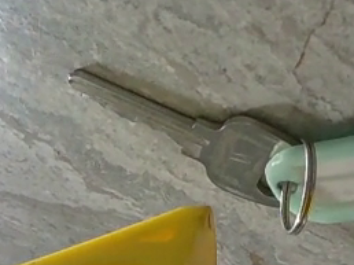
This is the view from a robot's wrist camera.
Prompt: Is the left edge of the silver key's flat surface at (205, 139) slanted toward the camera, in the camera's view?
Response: No

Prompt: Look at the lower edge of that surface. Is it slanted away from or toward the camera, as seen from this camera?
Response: Away from the camera

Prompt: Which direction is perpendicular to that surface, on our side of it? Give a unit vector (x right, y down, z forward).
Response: [-0.41, 0.70, -0.58]

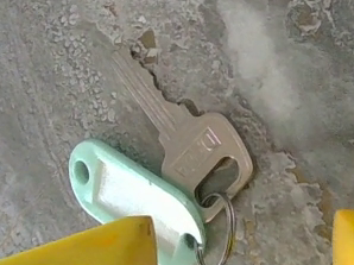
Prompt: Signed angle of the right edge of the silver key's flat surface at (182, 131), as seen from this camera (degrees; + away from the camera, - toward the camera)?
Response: -38

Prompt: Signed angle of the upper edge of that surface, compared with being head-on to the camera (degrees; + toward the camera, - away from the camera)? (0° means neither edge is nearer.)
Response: 1

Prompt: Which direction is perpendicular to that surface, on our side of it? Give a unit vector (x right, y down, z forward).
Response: [-0.63, 0.02, -0.78]

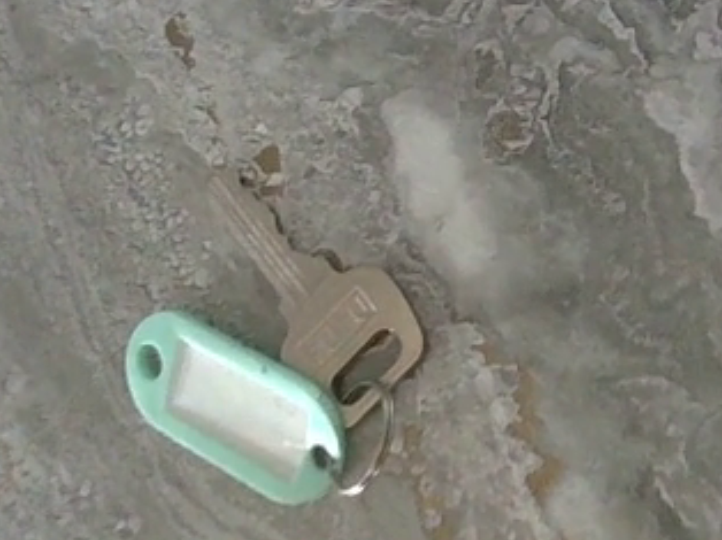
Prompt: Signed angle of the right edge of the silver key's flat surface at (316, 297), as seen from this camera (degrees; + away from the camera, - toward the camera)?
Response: -34

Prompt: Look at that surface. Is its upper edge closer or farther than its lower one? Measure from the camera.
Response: Farther

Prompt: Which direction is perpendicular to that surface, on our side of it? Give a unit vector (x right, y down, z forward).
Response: [-0.51, -0.15, -0.85]

